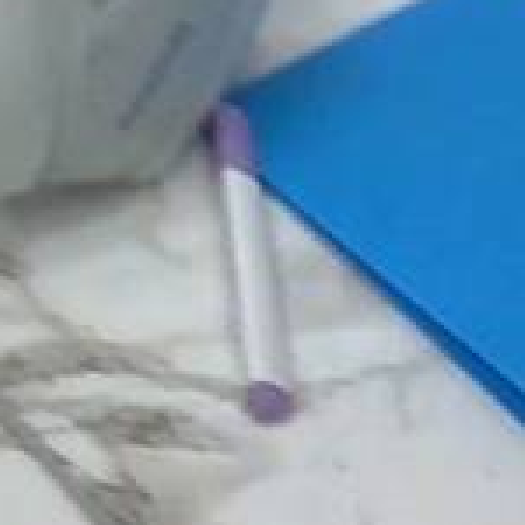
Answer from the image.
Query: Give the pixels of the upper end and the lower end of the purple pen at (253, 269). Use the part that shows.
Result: (230, 106) and (275, 422)
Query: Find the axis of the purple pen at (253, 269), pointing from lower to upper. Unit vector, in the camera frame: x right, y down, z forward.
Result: (-0.05, -0.68, 0.73)
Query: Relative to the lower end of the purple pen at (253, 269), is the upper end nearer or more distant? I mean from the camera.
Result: more distant
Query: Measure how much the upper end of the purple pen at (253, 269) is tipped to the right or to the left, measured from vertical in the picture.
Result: left by 8 degrees
